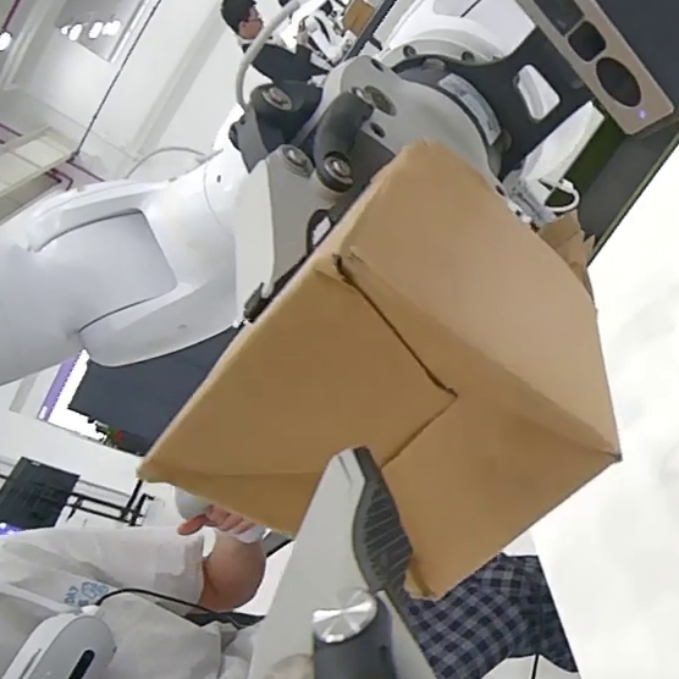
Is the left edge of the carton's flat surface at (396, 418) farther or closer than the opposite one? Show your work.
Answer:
Normal (right, down, forward): (-0.26, 0.52, -0.81)
Result: farther
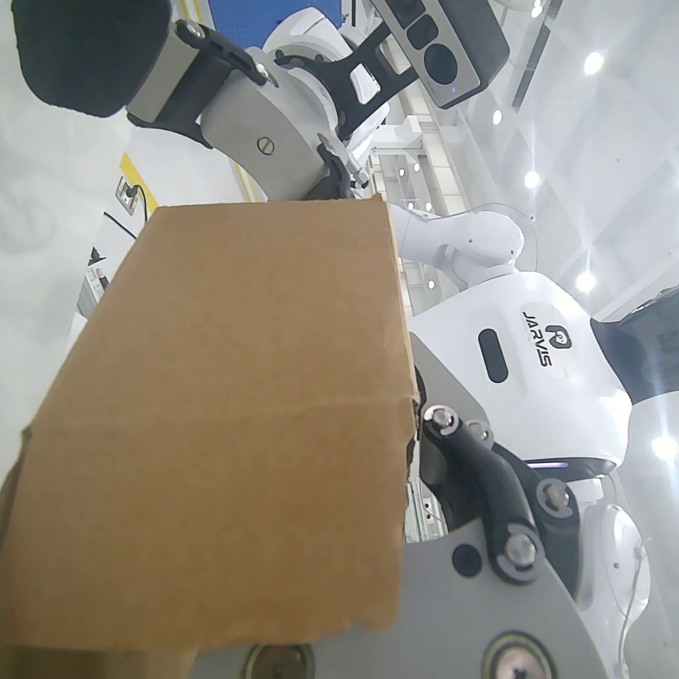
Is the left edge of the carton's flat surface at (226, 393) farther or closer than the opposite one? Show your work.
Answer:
Normal (right, down, forward): (-0.12, -0.60, -0.79)
Result: farther
